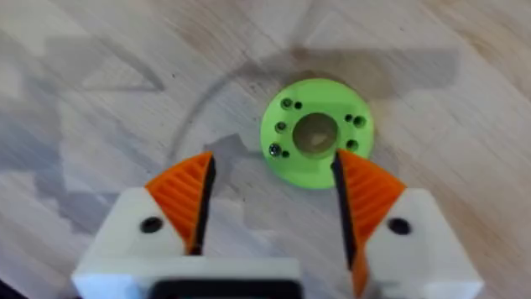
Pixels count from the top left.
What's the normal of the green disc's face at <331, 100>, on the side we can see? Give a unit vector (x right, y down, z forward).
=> (-0.07, 0.21, -0.98)
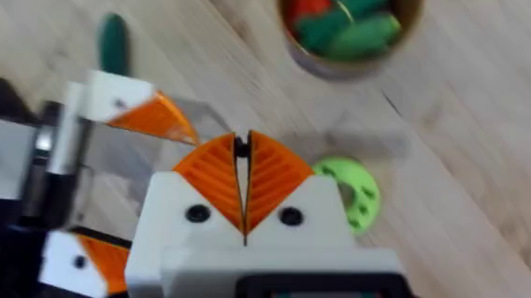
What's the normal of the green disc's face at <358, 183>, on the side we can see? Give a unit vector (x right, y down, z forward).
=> (-0.04, 0.03, -1.00)
